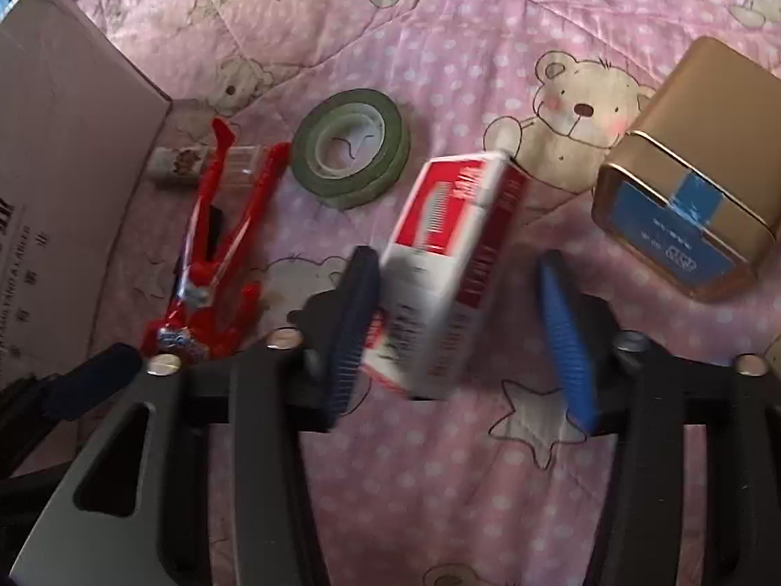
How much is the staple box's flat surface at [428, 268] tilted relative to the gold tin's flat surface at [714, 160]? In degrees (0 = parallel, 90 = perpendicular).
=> 23°.
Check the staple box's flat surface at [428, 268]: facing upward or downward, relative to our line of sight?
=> Up.
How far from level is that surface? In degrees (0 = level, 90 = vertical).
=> 21°.
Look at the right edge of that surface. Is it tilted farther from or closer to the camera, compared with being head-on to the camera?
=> Closer.
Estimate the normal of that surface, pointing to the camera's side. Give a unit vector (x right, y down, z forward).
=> (-0.66, -0.23, -0.72)
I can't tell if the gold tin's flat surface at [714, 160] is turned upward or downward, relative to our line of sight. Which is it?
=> Up.
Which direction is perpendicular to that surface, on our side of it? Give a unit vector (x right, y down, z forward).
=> (-0.34, -0.14, -0.93)
